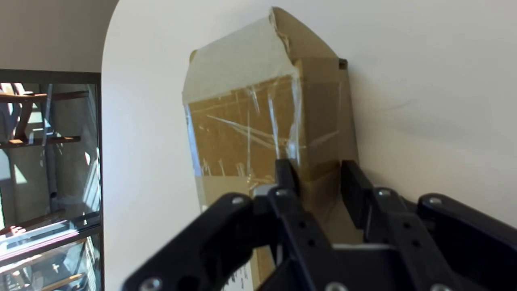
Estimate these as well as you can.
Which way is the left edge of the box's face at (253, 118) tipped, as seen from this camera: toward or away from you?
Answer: away from me
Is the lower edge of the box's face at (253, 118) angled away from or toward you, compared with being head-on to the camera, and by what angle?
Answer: away from me by 5°
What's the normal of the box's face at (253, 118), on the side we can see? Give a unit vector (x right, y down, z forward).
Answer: x=-0.68, y=0.13, z=-0.72
